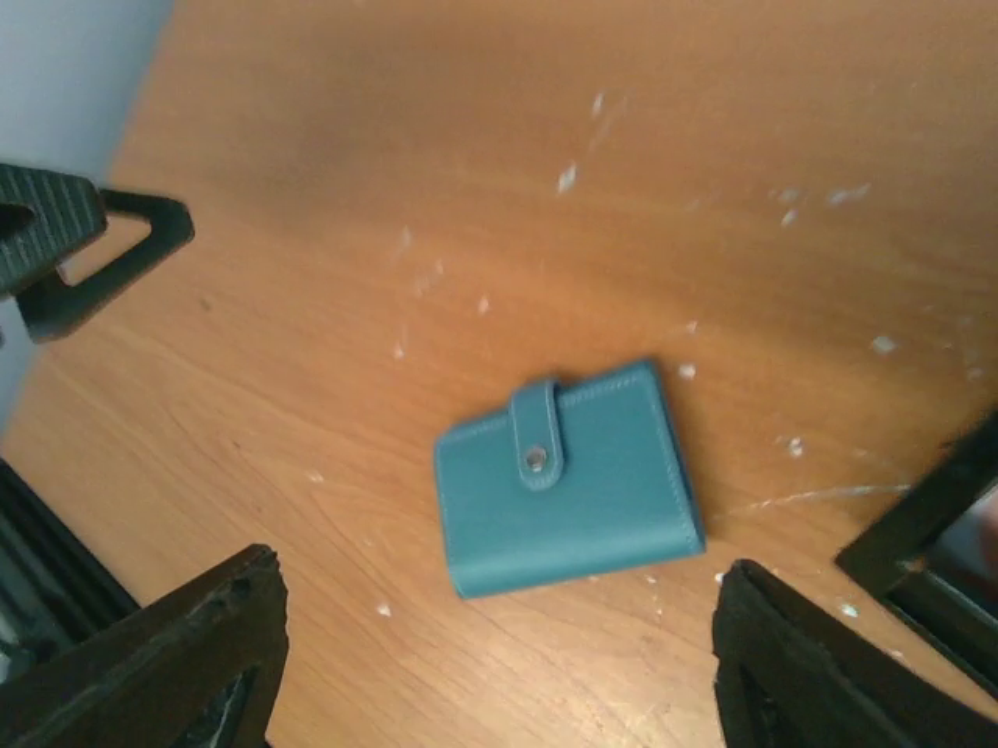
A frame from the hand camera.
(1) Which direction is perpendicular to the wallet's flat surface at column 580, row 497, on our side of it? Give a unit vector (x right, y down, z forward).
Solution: (-0.48, -0.24, -0.85)
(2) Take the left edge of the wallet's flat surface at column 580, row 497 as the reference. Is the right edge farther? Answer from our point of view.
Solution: no
